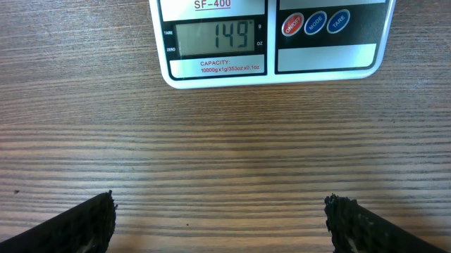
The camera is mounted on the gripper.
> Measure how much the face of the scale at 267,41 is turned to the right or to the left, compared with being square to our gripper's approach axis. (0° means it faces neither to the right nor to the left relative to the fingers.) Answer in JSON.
{"direction": "none", "degrees": 0}
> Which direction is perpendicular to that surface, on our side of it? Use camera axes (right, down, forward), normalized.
x=-0.01, y=0.41, z=-0.91
